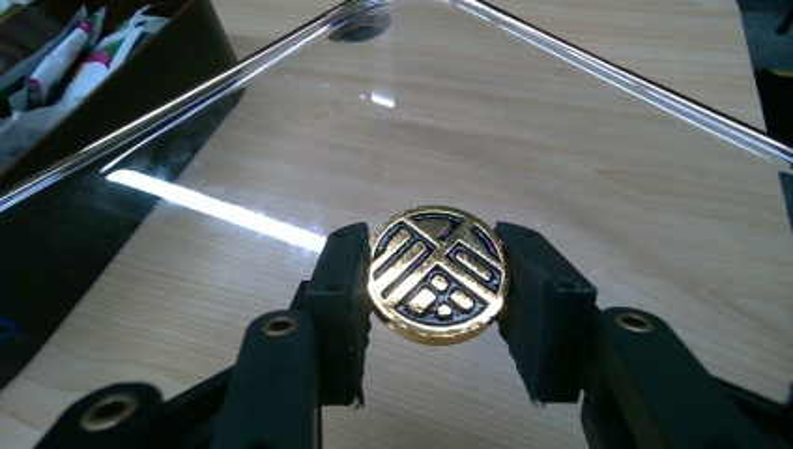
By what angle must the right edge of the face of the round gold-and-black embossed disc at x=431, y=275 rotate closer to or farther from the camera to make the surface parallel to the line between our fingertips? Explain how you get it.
Normal (right, down, forward): x=-0.07, y=-0.59, z=-0.80
Line between the fingertips: x=1.00, y=0.01, z=0.01
Result: turn it farther from the camera by 4 degrees
